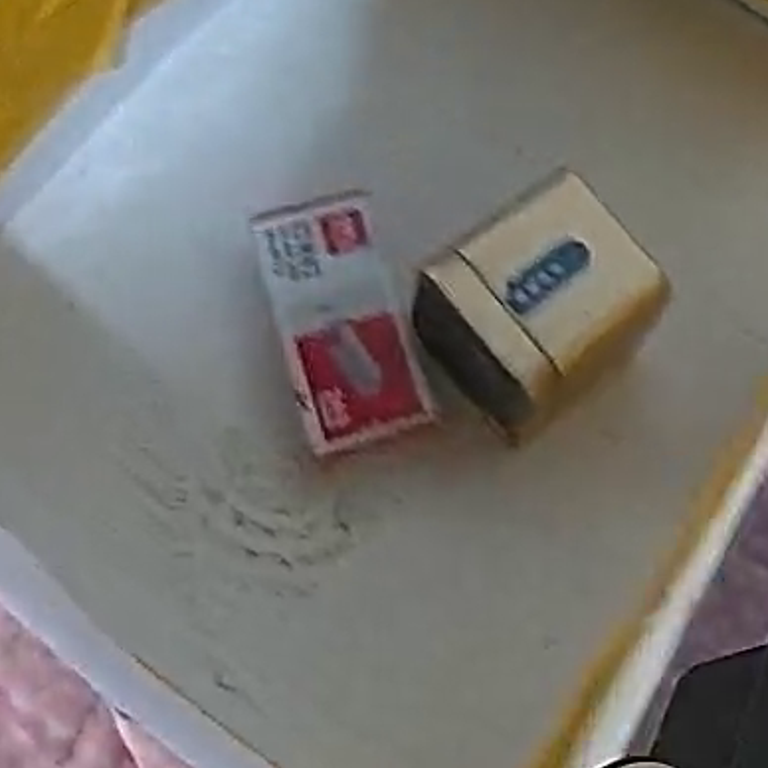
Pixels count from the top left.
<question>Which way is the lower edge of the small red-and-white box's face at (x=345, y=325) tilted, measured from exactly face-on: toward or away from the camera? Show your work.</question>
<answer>Normal (right, down, forward): x=0.00, y=-0.34, z=-0.94
Result: toward the camera</answer>
